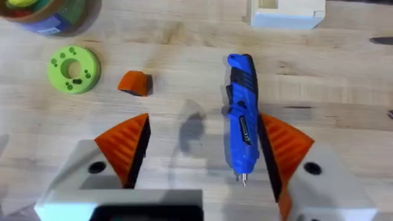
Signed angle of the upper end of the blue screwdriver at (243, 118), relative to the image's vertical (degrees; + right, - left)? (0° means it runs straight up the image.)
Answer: 0
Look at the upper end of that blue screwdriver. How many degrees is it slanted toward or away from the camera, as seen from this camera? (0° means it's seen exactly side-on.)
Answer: away from the camera by 3°
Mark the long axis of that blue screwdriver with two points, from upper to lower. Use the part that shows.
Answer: (243, 53) and (243, 186)
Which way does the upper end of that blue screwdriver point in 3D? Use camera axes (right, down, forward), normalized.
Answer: (0.02, -1.00, 0.09)
